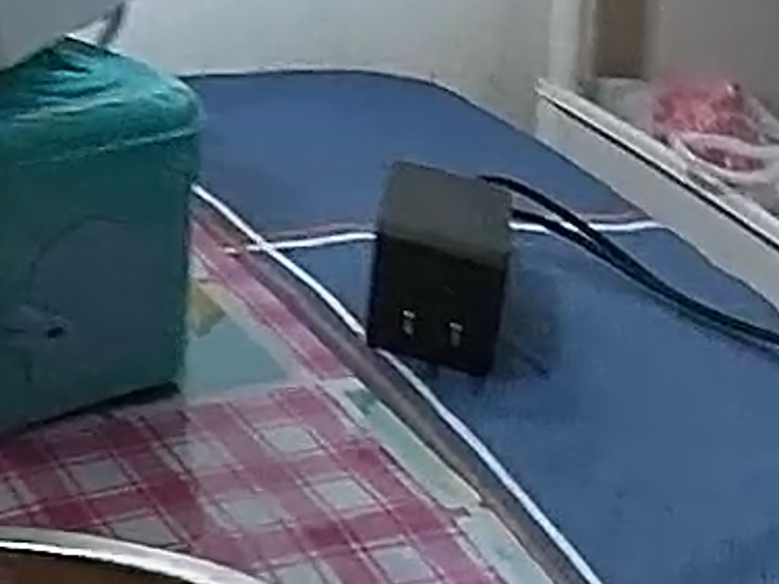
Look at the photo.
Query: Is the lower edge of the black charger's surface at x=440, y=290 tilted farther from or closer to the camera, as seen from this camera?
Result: farther from the camera
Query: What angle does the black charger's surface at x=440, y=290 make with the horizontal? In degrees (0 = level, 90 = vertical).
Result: 86°
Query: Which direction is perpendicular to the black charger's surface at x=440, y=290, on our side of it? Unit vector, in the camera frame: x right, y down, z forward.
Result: [-0.09, 0.37, -0.92]
